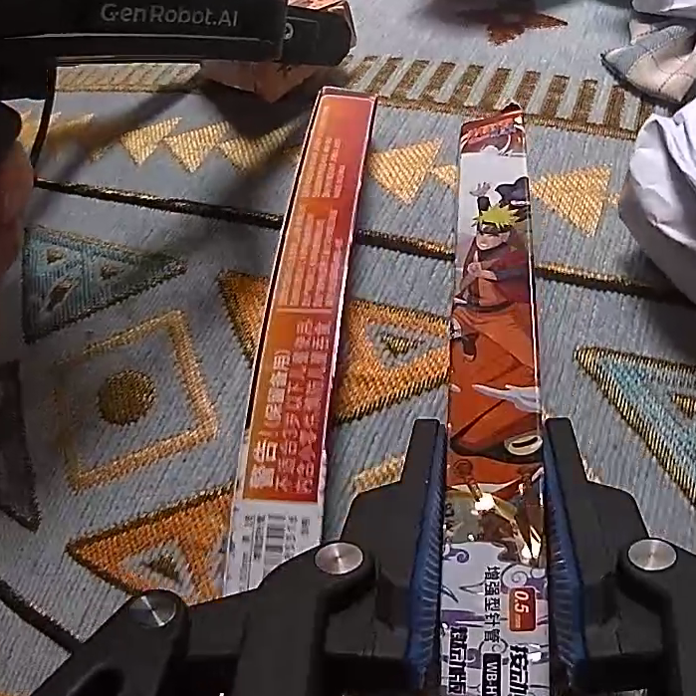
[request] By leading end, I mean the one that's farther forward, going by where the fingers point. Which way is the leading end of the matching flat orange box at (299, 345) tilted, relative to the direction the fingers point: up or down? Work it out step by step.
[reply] Ends: upper (354, 91); lower (265, 602)
Axis, lower to upper (right, down, forward): [0.12, -0.87, 0.48]
Fingers: [0.21, -0.36, 0.91]
Result: Up.
